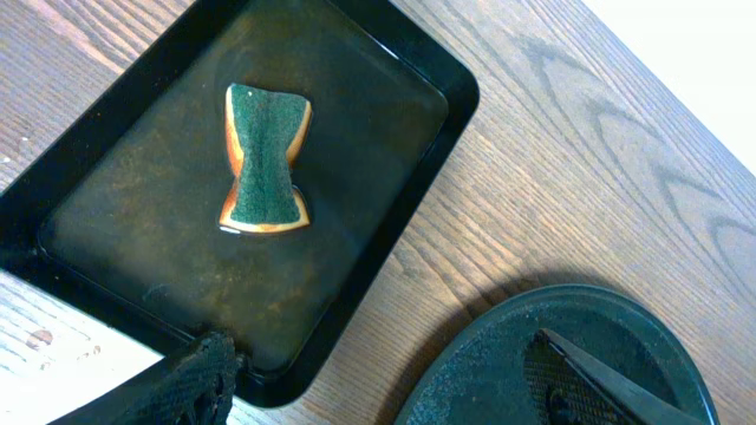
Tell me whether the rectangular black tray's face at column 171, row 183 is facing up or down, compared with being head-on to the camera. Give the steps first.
Normal (right, down, forward): [0.33, -0.13, -0.94]
Result: Up.

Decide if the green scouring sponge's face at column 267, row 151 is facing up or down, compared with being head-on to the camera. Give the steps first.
Normal (right, down, forward): [0.31, -0.12, -0.94]
Result: Up.

